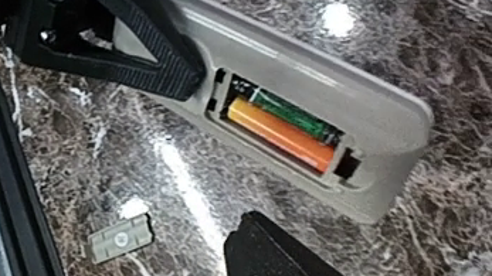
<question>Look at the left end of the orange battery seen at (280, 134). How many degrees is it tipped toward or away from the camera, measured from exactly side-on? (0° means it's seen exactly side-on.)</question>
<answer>13 deg away</answer>
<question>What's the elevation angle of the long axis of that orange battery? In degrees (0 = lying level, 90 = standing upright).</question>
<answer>10 deg</answer>
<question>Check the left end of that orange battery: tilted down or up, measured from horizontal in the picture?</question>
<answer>up</answer>
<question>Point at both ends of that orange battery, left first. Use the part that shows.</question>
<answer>(231, 104) and (330, 163)</answer>
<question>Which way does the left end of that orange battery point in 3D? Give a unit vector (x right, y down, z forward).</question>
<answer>(-0.82, -0.51, 0.27)</answer>
